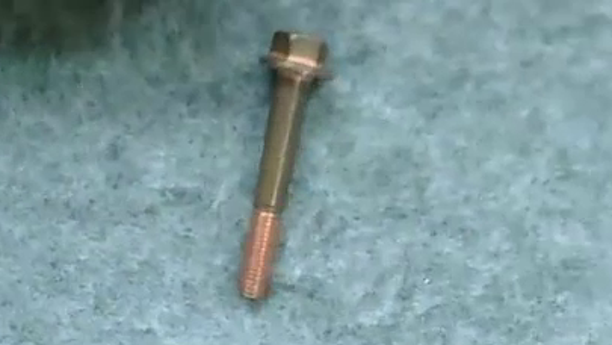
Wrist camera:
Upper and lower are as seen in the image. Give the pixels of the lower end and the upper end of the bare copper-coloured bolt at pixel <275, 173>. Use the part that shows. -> <251, 299> and <302, 34>
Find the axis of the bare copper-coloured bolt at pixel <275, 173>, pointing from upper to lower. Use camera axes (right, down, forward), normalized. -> x=-0.21, y=0.96, z=0.18
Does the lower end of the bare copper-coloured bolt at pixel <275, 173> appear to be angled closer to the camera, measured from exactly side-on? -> no
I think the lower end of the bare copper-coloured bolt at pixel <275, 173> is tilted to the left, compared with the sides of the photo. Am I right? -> yes
